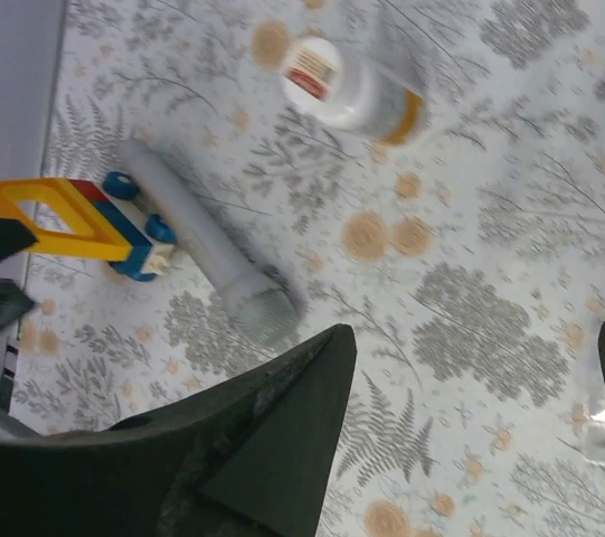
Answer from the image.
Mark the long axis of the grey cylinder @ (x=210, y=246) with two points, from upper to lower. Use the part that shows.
(x=126, y=139) and (x=282, y=339)
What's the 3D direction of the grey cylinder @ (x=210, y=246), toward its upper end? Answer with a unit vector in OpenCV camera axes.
x=-0.55, y=-0.68, z=0.49
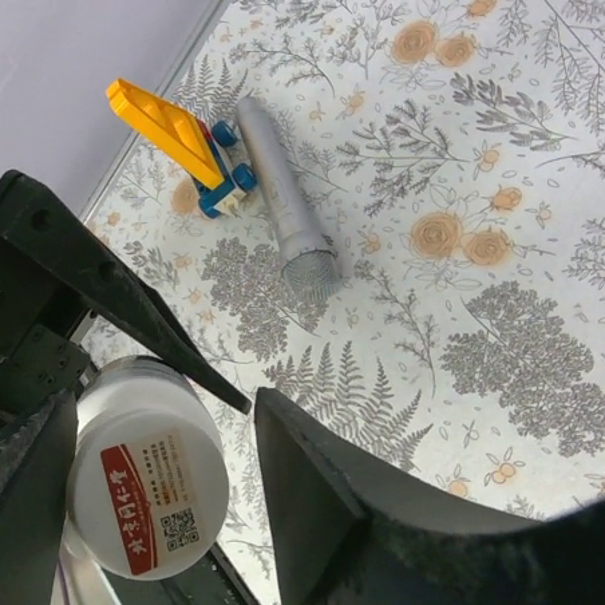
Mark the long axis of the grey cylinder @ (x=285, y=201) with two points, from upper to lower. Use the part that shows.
(x=244, y=98) and (x=324, y=300)
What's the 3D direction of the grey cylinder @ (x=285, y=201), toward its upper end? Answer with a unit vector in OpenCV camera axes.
x=-0.30, y=-0.83, z=0.47
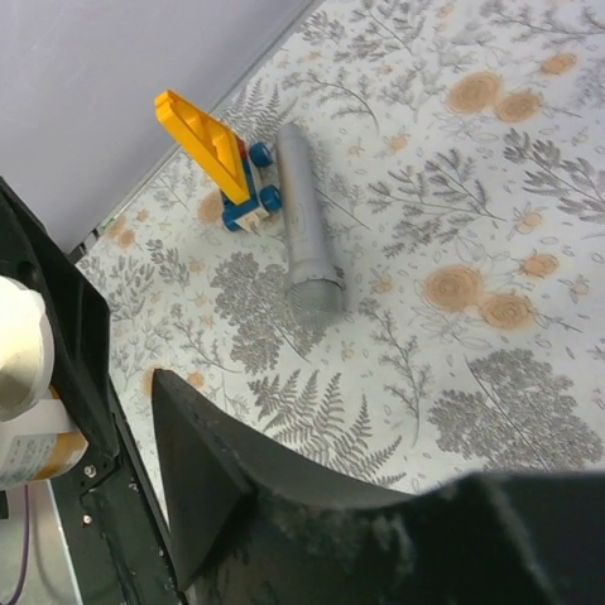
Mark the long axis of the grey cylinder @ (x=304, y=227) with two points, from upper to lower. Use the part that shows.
(x=287, y=124) and (x=321, y=329)
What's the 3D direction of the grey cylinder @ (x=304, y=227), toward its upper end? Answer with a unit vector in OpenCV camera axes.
x=-0.12, y=-0.85, z=0.52
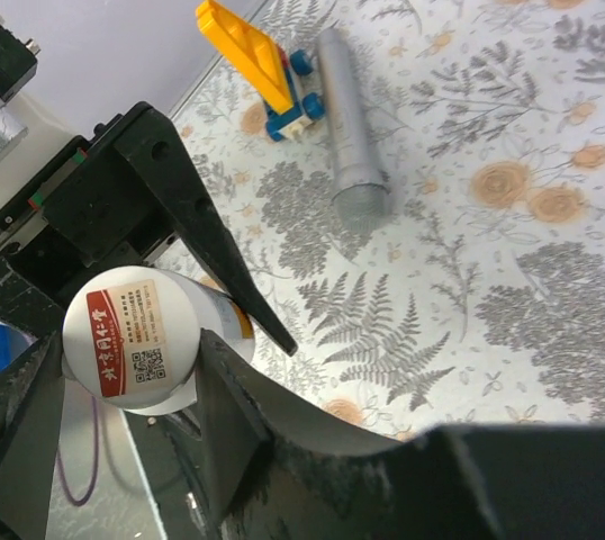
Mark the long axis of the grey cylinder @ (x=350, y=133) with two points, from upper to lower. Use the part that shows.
(x=328, y=29) and (x=370, y=232)
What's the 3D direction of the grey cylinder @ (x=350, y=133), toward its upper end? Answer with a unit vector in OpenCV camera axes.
x=-0.11, y=-0.90, z=0.42
